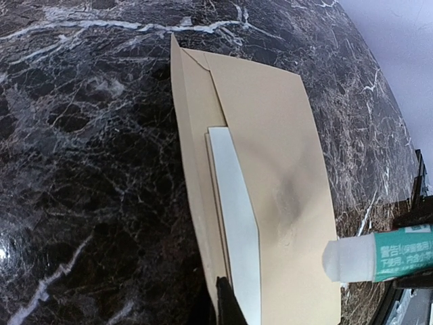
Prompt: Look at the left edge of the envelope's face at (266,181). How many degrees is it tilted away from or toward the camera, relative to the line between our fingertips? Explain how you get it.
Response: Normal (right, down, forward): (0.49, -0.25, -0.84)
Line between the fingertips: (1.00, -0.02, 0.01)
Result: 29 deg toward

